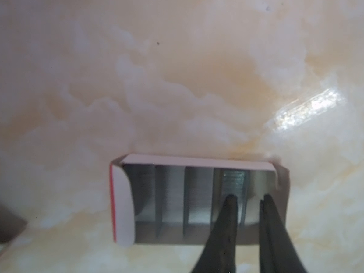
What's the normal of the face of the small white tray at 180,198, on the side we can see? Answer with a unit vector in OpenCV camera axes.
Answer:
x=-0.08, y=0.44, z=-0.89
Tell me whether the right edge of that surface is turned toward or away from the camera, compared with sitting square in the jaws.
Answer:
Away
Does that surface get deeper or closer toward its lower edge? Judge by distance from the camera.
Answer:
Deeper
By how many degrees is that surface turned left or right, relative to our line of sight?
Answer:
Left by 4°
